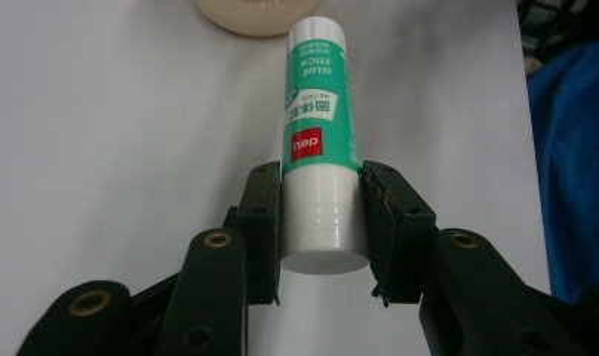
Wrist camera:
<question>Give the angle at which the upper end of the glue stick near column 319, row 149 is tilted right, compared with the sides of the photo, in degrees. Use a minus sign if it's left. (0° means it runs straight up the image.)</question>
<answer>-1</answer>
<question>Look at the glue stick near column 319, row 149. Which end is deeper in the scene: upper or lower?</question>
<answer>The upper end</answer>
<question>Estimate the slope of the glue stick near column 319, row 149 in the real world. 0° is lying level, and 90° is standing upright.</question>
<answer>2 degrees</answer>
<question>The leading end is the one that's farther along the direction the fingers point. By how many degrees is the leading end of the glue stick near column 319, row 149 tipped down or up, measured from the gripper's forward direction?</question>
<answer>46 degrees up</answer>
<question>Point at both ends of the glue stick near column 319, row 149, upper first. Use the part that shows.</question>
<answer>column 318, row 16 and column 320, row 273</answer>
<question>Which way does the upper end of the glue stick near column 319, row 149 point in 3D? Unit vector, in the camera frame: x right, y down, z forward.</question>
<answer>x=0.02, y=-0.89, z=0.45</answer>
